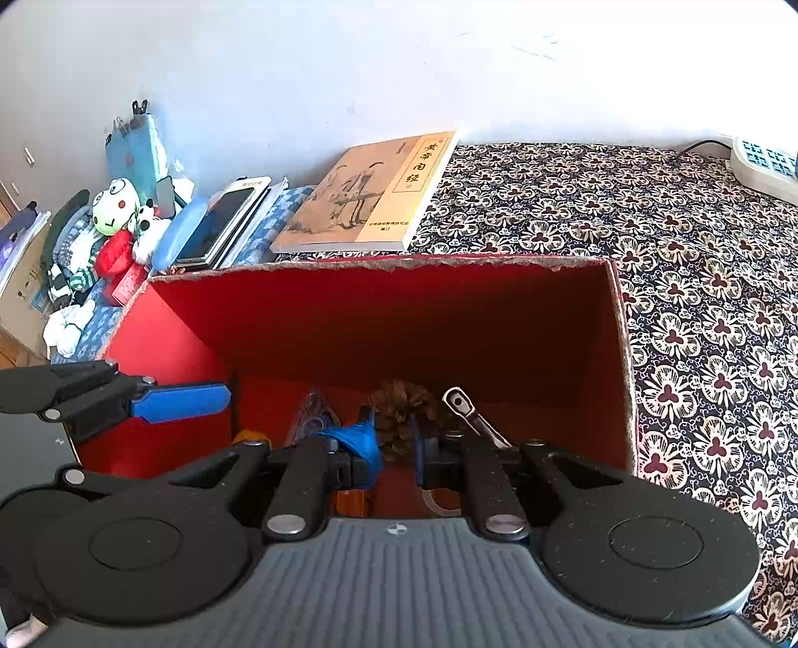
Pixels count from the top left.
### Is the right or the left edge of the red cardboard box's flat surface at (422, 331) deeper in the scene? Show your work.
Normal (right, down, forward): x=-0.27, y=0.76, z=-0.59
Result: left

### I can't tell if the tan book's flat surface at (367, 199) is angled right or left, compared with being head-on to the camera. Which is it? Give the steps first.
Normal (right, down, forward): x=-0.30, y=-0.60, z=-0.74
Result: left

